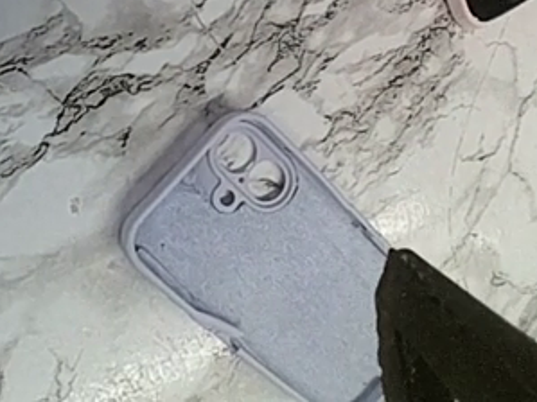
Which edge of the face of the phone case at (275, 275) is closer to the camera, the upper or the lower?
Upper
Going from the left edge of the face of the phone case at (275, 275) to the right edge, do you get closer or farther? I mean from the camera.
Farther
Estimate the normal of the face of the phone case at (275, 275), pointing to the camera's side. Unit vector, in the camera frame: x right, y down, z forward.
(0.44, 0.16, -0.88)
